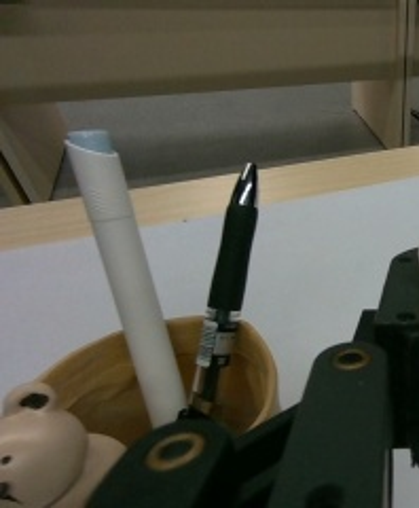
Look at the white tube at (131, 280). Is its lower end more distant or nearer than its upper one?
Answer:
More distant
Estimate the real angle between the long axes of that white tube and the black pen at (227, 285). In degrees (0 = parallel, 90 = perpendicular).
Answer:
27 deg
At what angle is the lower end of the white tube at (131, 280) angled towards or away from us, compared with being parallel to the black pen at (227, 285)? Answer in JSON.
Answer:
{"direction": "away", "degrees": 13}
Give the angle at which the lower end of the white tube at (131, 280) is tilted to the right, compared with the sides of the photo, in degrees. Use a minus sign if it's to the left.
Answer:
16
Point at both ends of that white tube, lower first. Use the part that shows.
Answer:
(171, 421) and (88, 131)
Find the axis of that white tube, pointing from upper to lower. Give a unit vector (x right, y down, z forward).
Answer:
x=0.20, y=0.96, z=0.17
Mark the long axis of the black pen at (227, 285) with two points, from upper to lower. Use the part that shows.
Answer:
(252, 163) and (201, 416)
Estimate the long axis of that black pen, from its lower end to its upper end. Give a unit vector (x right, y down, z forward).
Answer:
x=0.19, y=-0.98, z=0.10
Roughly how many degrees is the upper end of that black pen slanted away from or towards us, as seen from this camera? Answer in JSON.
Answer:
{"direction": "away", "degrees": 3}
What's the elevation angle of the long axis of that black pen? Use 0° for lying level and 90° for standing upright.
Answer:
42 deg
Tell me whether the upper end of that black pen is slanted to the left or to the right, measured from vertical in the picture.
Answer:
Right
